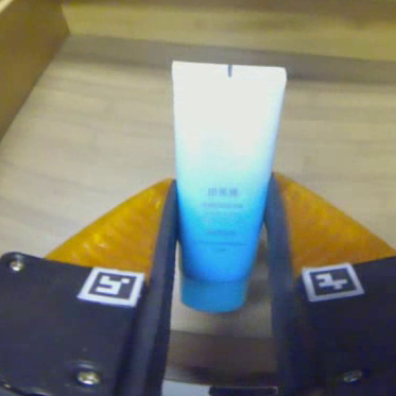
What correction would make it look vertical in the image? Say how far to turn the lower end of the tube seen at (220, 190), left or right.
Turn it 5 deg right
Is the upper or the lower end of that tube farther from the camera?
Lower
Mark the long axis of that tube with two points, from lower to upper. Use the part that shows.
(209, 313) and (231, 64)
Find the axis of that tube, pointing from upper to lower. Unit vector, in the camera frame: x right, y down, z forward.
(-0.04, 0.85, 0.53)
